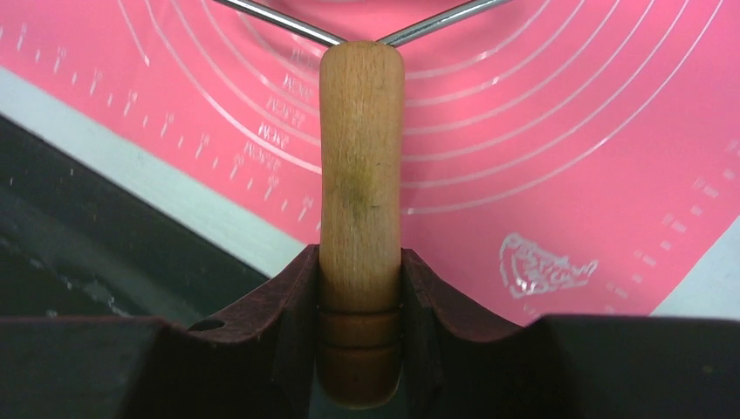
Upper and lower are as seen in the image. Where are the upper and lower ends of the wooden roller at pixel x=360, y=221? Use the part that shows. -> x=358, y=41 and x=361, y=408
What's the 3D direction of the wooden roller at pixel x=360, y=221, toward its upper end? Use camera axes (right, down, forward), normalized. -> (-0.01, -1.00, 0.02)
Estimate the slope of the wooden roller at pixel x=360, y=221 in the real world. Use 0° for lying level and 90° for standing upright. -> 15°
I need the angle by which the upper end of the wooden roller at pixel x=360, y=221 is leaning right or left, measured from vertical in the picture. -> 0°
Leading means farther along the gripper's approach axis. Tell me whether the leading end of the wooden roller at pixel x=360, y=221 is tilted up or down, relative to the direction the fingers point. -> up
